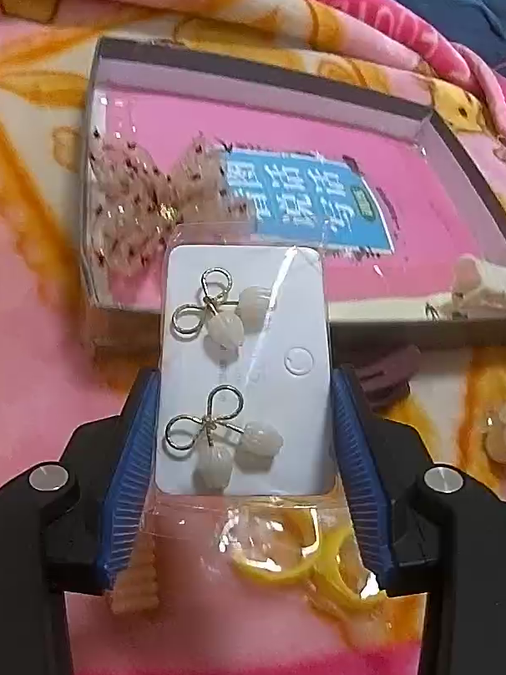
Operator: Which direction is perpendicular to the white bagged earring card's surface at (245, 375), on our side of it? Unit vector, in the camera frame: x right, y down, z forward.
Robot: x=0.04, y=-0.32, z=-0.95
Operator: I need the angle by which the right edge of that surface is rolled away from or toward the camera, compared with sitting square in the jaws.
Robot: 0 degrees
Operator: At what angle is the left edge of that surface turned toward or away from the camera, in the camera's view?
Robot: toward by 1 degree
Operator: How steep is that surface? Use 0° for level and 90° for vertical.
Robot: 23 degrees
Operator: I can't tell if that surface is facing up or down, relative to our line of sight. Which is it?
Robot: up
